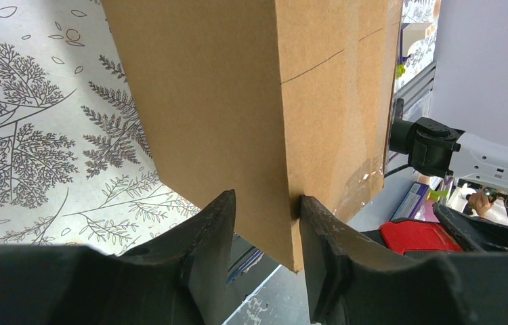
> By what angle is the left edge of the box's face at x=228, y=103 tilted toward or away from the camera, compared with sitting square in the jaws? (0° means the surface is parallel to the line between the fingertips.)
away from the camera by 43°
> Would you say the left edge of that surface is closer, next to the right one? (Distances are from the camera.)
nope
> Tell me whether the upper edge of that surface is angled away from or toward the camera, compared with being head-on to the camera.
toward the camera
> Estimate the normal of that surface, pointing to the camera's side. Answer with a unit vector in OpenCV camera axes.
[-0.73, 0.40, -0.56]
